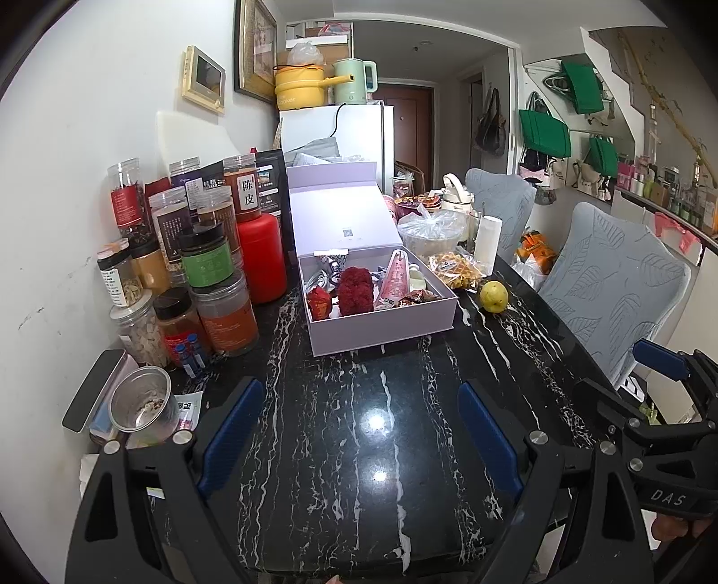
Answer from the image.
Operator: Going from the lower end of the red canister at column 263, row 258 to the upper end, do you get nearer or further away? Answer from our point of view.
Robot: nearer
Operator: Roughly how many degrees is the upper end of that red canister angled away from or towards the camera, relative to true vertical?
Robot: away by 4°
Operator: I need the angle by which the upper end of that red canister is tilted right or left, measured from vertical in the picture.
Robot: left by 7°
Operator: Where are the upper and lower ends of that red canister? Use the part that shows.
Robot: column 258, row 214 and column 269, row 301
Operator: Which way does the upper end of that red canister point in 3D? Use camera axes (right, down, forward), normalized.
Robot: [0.01, -0.90, -0.45]
